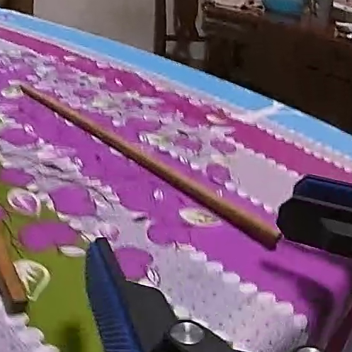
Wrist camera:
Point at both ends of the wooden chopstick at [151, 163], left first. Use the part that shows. [20, 86] and [278, 243]
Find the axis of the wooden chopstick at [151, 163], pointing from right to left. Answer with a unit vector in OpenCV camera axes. [-0.72, -0.43, 0.54]
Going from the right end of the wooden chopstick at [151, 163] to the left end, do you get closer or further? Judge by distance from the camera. Further.
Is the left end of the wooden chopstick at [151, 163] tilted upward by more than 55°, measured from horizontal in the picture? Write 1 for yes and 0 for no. 0
